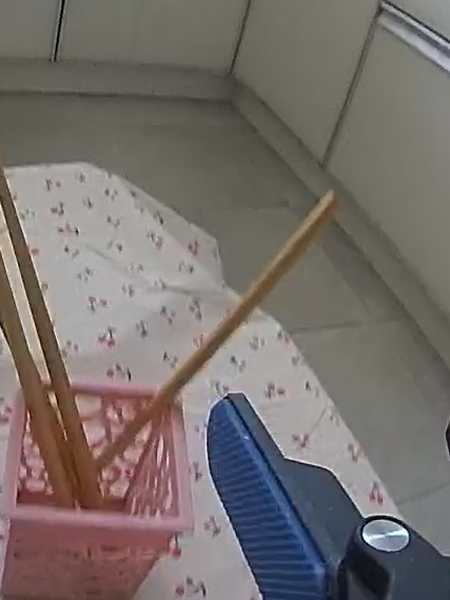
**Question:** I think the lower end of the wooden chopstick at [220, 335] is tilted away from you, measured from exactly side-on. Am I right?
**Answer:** yes

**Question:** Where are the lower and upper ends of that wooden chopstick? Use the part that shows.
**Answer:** [95, 468] and [337, 195]

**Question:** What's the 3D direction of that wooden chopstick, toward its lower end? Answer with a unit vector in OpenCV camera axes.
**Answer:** x=-0.65, y=0.75, z=0.12

